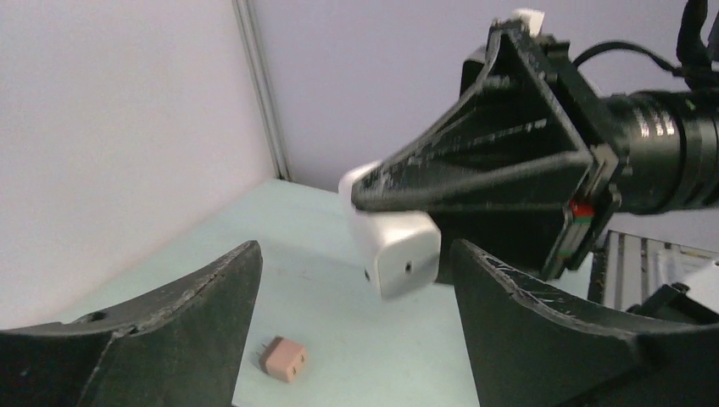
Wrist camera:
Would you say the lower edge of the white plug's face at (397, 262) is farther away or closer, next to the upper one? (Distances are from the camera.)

farther away

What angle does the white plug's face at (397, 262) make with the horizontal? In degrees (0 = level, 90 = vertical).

78 degrees

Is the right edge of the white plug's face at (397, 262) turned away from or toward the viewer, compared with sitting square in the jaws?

away from the viewer

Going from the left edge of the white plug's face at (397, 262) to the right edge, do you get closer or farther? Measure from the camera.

farther

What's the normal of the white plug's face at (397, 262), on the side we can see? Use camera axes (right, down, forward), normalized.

x=0.31, y=0.63, z=-0.71

